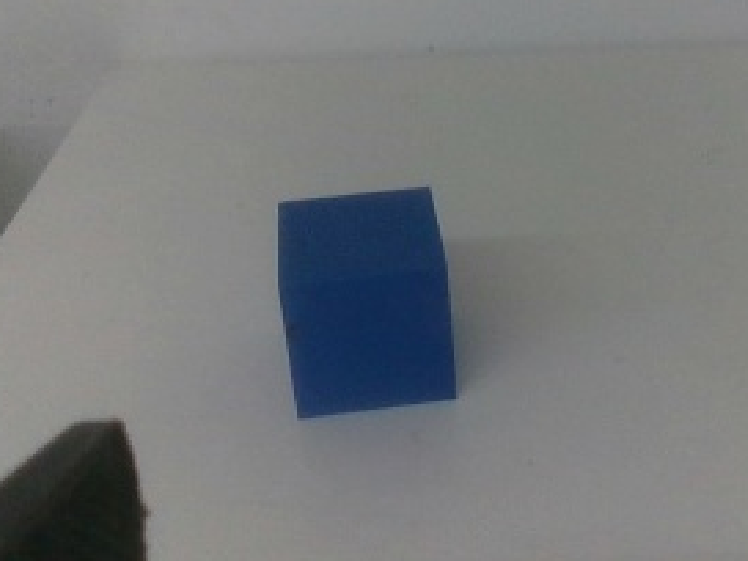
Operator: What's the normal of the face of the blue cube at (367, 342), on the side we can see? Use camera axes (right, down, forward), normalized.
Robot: [0.06, 0.62, -0.78]
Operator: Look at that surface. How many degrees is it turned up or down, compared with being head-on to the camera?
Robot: down by 41°
